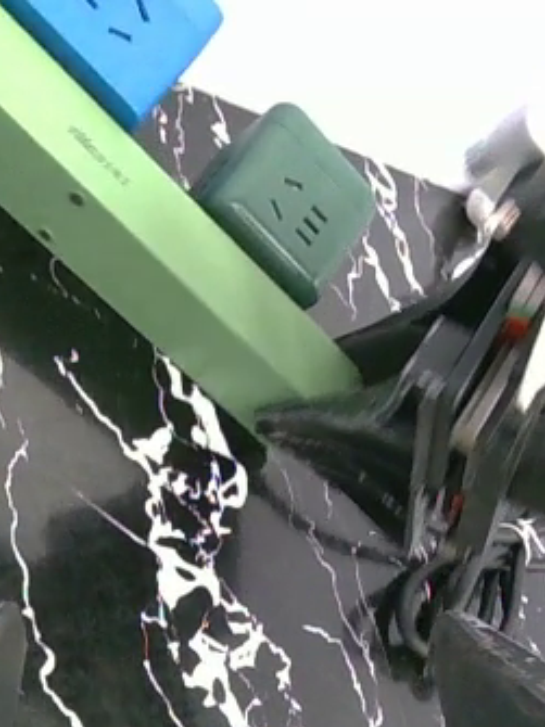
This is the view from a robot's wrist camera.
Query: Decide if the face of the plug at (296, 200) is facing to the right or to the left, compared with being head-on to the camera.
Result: Right
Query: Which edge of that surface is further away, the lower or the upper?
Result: Upper
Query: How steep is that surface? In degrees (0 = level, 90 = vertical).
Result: 14°
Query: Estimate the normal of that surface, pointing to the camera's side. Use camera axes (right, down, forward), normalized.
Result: [0.56, -0.32, -0.76]
